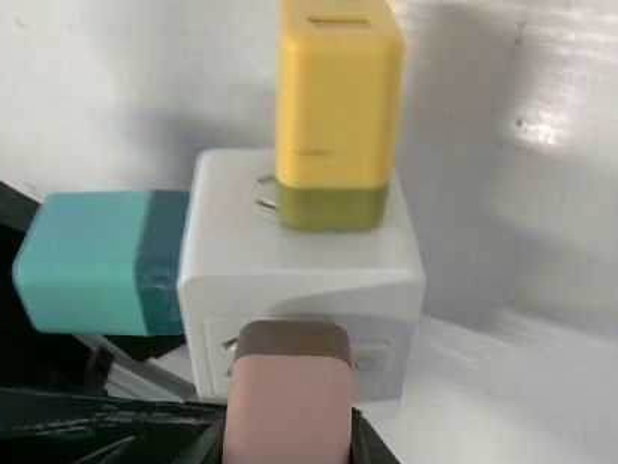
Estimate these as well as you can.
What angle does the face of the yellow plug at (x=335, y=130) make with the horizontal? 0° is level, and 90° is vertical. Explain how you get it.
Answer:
Normal (right, down, forward): (-0.03, 0.54, -0.84)
Up: (-0.58, 0.32, -0.75)
Result: 35°.
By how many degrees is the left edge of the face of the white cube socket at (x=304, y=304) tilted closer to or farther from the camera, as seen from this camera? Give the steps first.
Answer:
Normal (right, down, forward): (-0.03, 0.50, -0.87)
Result: Farther by 3°.
